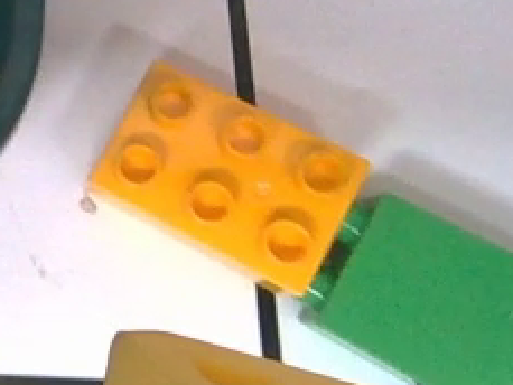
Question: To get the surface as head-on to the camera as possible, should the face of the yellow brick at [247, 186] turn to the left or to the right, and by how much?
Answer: turn it 9 degrees left

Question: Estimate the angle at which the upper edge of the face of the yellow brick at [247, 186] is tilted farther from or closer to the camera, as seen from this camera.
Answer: 6 degrees farther

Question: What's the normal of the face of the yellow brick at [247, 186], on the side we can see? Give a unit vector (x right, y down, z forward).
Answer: [0.16, -0.09, -0.98]

